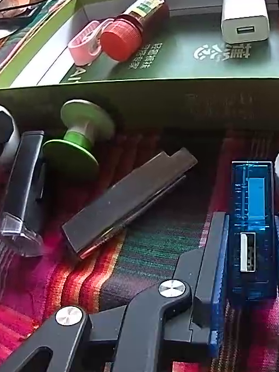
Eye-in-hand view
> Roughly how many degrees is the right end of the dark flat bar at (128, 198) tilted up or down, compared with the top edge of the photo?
37° up
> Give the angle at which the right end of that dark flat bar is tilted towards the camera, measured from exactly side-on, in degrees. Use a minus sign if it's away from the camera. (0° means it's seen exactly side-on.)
0
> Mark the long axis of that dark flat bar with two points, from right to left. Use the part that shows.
(190, 151) and (66, 245)
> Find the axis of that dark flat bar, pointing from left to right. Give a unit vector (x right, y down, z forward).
[0.80, -0.60, 0.06]
